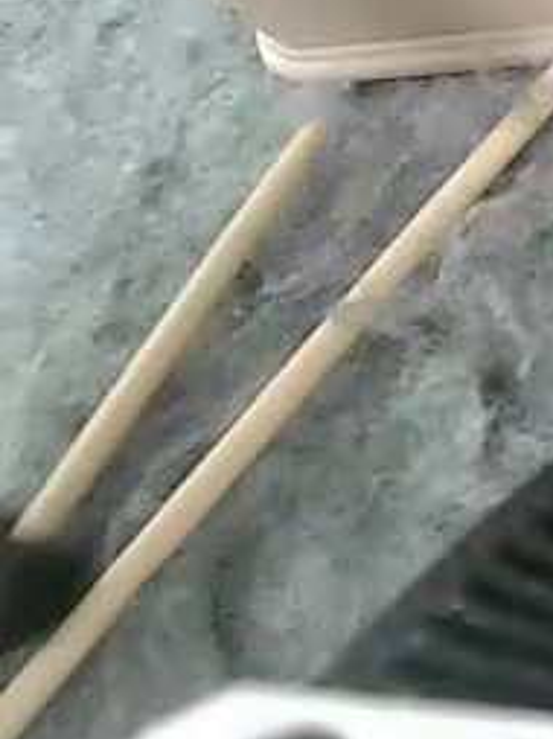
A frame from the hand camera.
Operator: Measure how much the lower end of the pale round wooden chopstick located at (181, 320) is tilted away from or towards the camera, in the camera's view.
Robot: Towards the camera by 5°
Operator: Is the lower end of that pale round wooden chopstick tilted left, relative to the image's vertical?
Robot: Yes
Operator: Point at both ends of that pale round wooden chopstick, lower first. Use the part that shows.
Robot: (29, 543) and (319, 124)
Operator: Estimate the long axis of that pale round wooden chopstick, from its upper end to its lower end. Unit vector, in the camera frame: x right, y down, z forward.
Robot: [-0.49, 0.87, -0.09]
